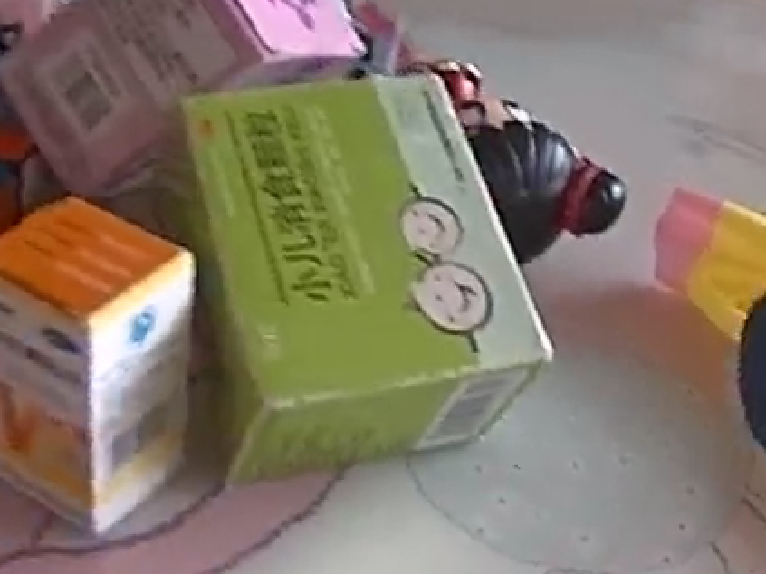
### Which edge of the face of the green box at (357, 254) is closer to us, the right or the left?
left

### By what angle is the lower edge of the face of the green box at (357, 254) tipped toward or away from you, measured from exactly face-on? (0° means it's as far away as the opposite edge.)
toward by 28°

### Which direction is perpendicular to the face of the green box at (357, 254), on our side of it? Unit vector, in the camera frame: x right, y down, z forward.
(0.20, -0.44, -0.87)

